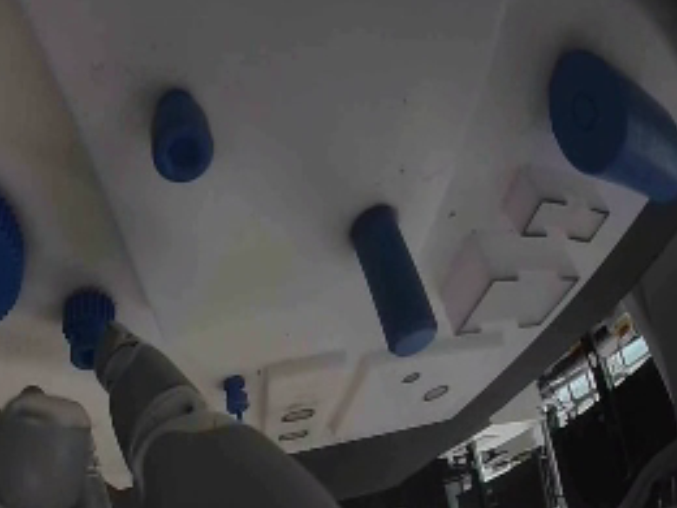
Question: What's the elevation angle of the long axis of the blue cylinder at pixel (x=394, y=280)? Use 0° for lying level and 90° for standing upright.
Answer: 88°

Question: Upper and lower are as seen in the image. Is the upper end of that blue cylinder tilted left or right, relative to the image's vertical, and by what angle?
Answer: Left by 22°

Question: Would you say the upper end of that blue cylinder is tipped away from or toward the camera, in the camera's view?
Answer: Away from the camera

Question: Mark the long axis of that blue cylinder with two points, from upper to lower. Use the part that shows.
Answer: (x=364, y=213) and (x=420, y=350)

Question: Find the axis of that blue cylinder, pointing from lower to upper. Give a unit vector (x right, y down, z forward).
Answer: [-0.36, -0.74, 0.57]

